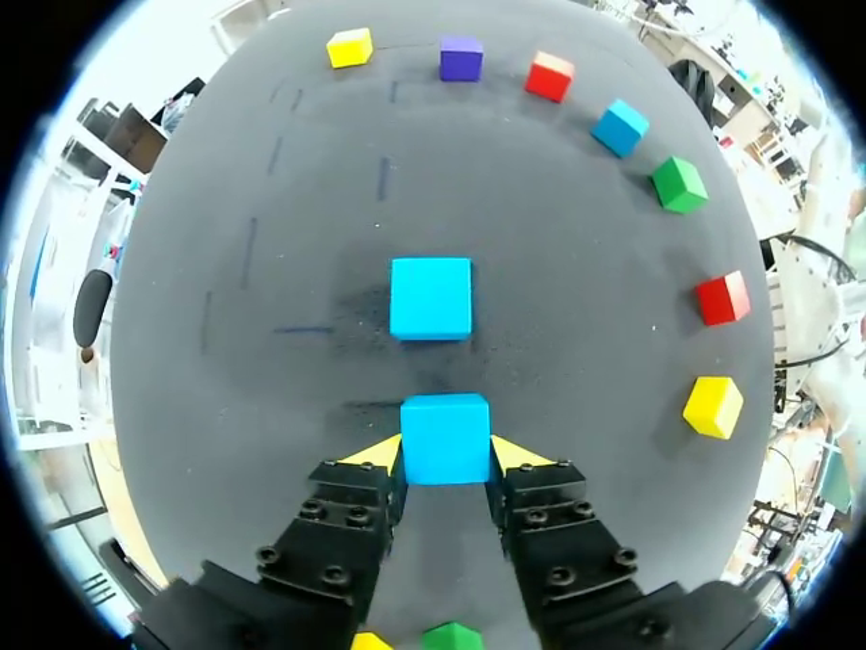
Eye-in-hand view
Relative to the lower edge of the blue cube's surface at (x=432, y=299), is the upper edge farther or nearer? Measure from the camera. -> farther
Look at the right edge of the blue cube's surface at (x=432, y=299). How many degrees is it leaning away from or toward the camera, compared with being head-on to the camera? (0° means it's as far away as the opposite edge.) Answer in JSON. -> {"direction": "toward", "degrees": 1}
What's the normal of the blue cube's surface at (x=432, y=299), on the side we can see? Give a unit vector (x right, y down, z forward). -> x=-0.01, y=-0.15, z=-0.99
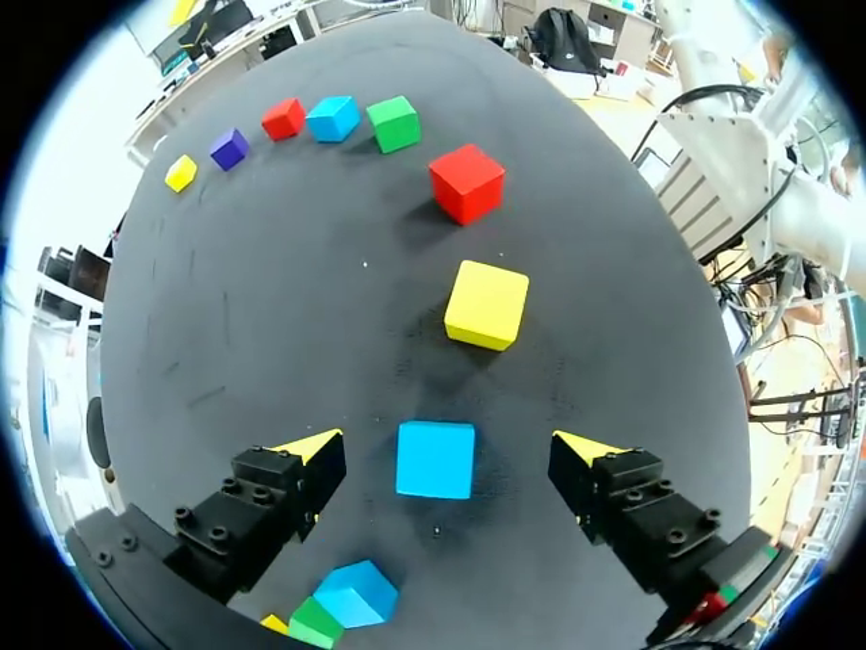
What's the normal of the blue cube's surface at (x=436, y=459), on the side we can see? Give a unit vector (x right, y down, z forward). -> x=-0.10, y=-0.29, z=-0.95
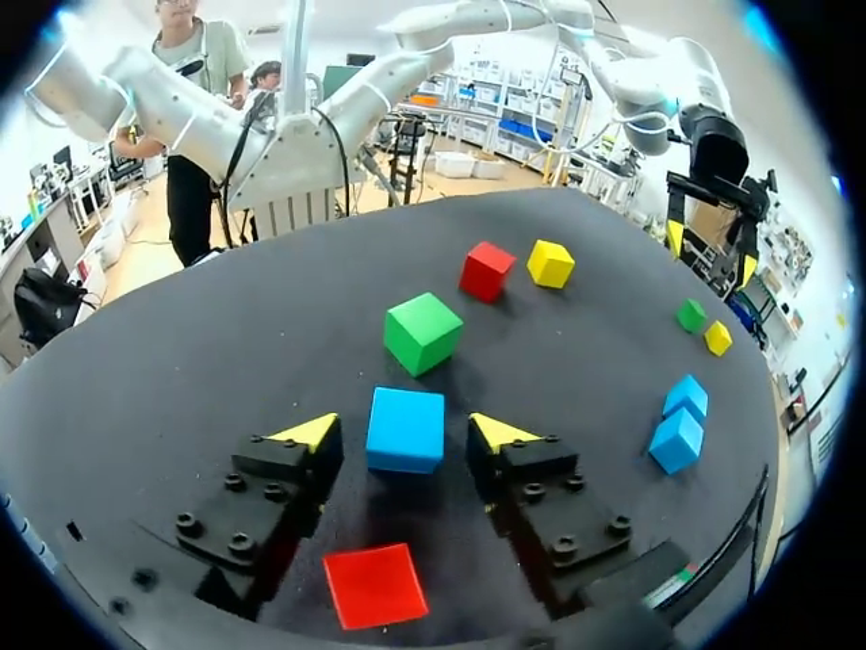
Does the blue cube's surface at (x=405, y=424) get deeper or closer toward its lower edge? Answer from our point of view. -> closer
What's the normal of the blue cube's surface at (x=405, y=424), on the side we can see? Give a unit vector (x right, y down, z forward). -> x=0.12, y=-0.64, z=-0.76
